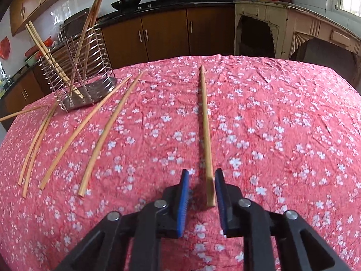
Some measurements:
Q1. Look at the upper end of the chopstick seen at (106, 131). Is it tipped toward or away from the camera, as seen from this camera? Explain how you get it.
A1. Ends: upper (143, 71); lower (80, 196)
Axis, lower to upper (right, down, forward): (0.10, -0.75, 0.65)
Result: Away from the camera.

